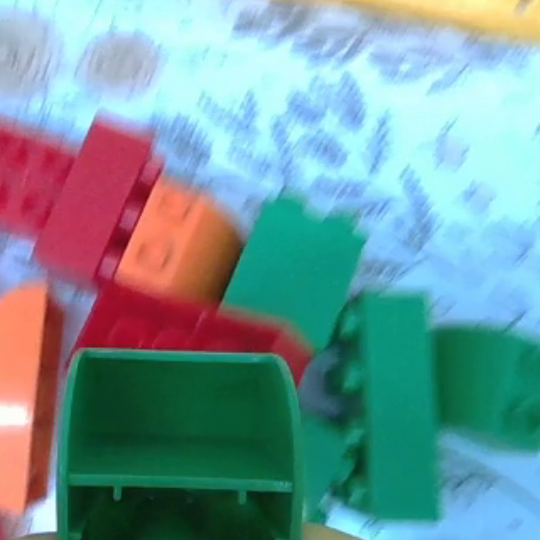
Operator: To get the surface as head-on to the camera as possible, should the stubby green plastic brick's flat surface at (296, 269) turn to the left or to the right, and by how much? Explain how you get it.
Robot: Normal (right, down, forward): x=0.14, y=-0.26, z=-0.95
Result: turn it 10° left
